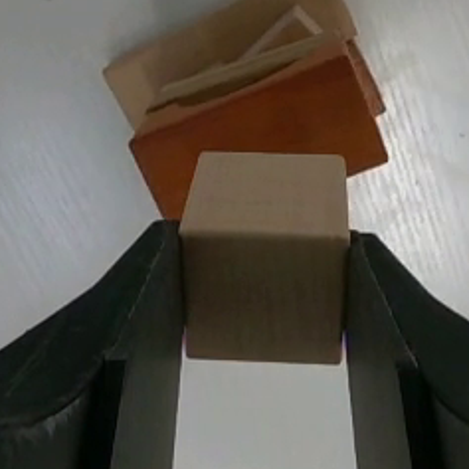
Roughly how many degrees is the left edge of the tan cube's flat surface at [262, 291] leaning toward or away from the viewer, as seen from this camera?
away by 4°
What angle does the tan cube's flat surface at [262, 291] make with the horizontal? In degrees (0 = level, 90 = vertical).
9°
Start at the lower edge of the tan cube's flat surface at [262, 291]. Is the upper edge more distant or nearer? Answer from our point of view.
nearer
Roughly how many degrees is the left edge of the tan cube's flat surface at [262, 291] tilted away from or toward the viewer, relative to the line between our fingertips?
away by 3°
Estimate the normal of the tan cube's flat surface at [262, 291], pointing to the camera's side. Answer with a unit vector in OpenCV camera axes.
[-0.09, 0.54, -0.84]
